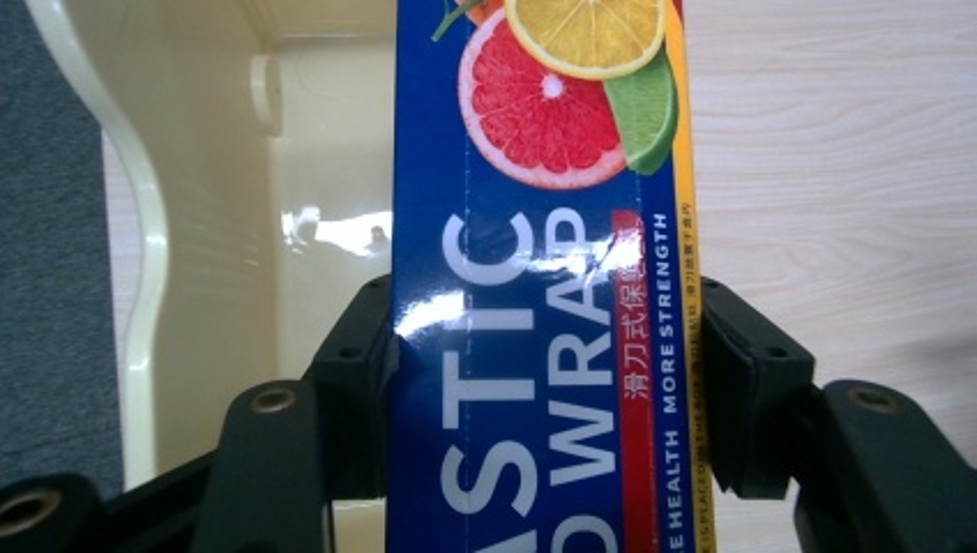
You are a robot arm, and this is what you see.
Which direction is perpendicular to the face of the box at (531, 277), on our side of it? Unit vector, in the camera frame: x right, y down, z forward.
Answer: (0.04, -0.14, -0.99)
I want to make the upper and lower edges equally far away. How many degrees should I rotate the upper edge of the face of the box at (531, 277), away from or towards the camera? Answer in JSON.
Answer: {"turn": "towards", "degrees": 8}
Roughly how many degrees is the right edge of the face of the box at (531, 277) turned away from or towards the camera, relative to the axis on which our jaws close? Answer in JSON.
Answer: {"direction": "away", "degrees": 2}
